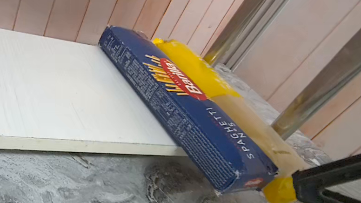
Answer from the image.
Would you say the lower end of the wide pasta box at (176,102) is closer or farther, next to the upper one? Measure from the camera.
closer
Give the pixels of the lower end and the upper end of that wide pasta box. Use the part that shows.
(256,191) and (108,26)
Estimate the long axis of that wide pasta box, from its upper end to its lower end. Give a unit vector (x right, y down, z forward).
(0.56, 0.63, -0.53)
